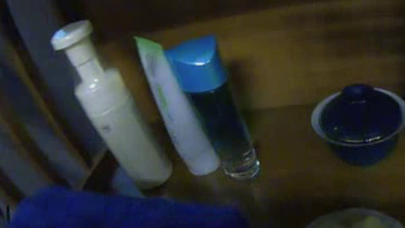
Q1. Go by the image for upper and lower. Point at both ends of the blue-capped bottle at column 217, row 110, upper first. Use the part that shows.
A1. column 188, row 41 and column 250, row 179

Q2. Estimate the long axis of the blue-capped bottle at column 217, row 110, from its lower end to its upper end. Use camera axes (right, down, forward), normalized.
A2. x=-0.34, y=-0.77, z=-0.54

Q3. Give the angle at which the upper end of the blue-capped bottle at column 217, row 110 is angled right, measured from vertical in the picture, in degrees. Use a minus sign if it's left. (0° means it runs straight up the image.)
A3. -24

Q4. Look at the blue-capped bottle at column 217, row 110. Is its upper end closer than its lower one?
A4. Yep.

